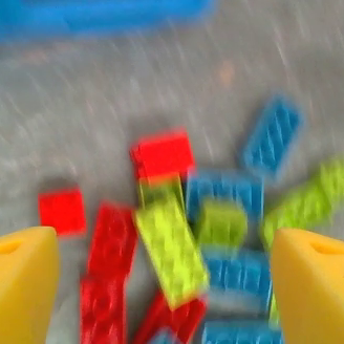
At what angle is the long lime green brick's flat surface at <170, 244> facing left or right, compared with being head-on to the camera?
Right by 15°.
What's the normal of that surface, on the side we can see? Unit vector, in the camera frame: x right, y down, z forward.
[0.27, -0.04, -0.96]
